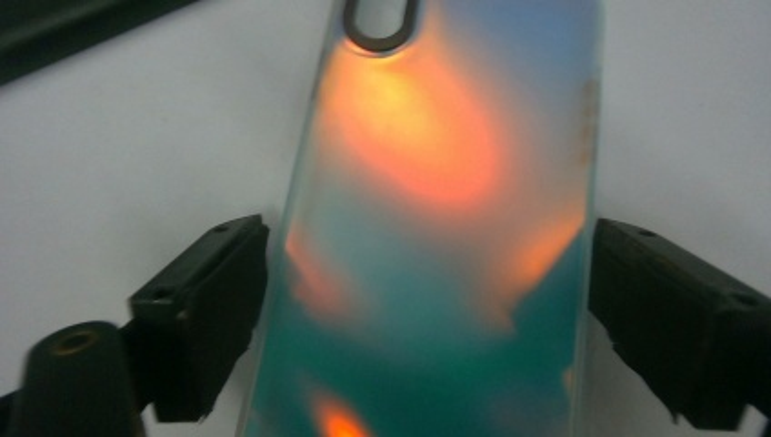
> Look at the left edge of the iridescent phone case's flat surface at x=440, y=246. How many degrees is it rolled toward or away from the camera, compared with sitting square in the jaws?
1 degree away
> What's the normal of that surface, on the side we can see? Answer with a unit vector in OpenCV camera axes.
x=0.00, y=-0.20, z=-0.98
